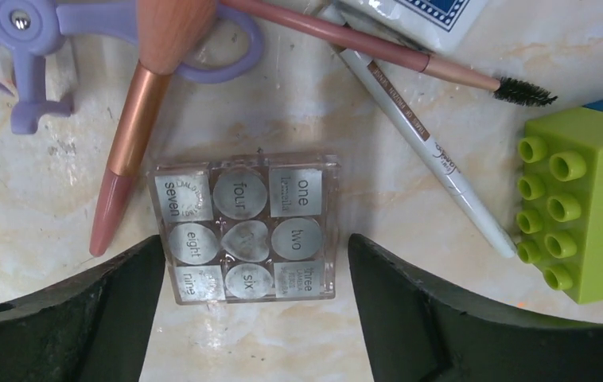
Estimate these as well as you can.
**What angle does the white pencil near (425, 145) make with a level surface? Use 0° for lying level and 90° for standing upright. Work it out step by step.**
Ends: lower (511, 257); upper (346, 46)
Axis, upper to lower (right, down, forward): [0.66, 0.64, 0.40]
Up: [0.09, 0.45, -0.89]
Result: 0 degrees

